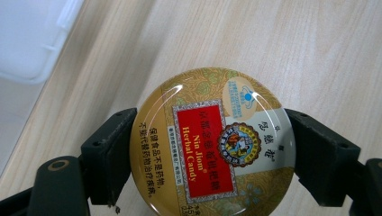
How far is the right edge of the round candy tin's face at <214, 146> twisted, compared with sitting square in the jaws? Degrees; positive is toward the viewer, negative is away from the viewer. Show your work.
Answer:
Normal (right, down, forward): [0.00, -0.07, -1.00]
Line between the fingertips: [1.00, 0.00, 0.00]
Result: 0
